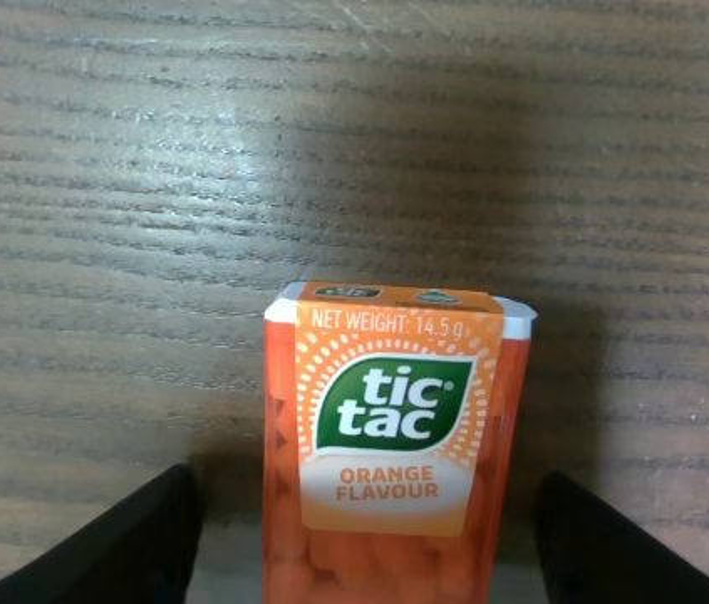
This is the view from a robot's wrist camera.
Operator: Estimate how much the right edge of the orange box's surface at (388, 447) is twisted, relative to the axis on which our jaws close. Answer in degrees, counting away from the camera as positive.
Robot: 4
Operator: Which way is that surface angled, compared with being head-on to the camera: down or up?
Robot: down
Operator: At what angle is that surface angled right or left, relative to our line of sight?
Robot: right by 3°
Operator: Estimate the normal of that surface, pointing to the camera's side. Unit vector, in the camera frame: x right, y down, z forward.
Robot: [0.00, 0.19, -0.98]
